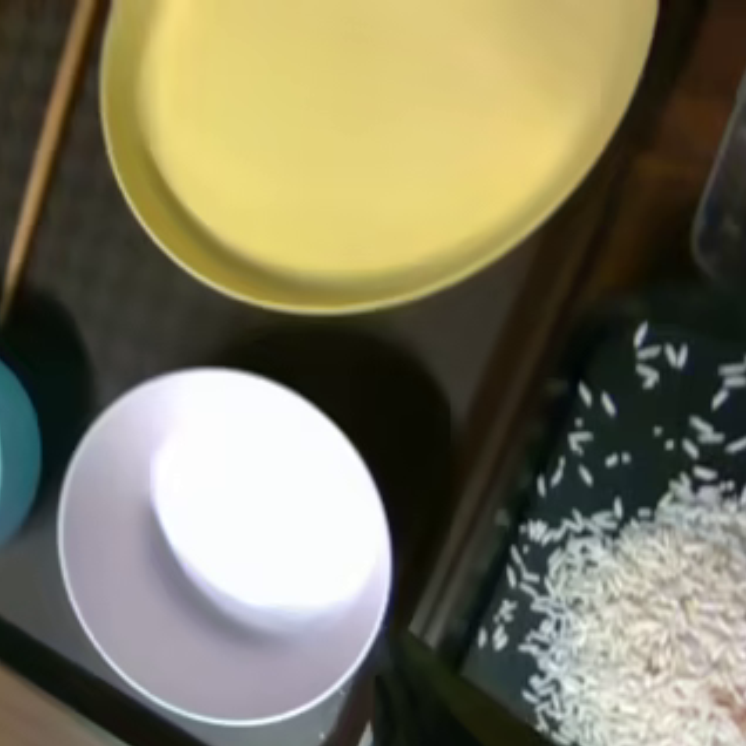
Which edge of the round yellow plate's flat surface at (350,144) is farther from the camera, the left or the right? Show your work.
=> Normal (right, down, forward): [-0.20, -0.04, -0.98]
Result: left
